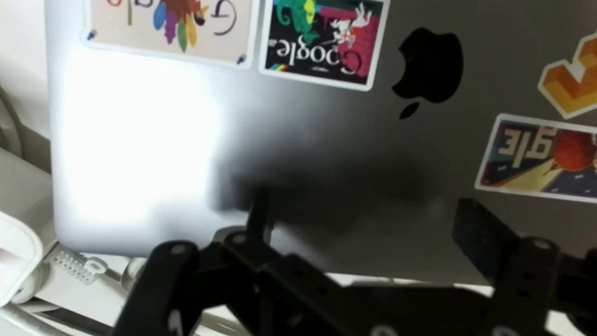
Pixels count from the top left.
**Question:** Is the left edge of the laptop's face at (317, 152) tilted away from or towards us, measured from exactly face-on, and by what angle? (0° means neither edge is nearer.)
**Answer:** Towards us by 6 degrees.

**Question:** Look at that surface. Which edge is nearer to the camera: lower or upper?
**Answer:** The upper edge.

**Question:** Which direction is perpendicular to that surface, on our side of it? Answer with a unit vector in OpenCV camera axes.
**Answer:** (0.05, 0.35, -0.94)

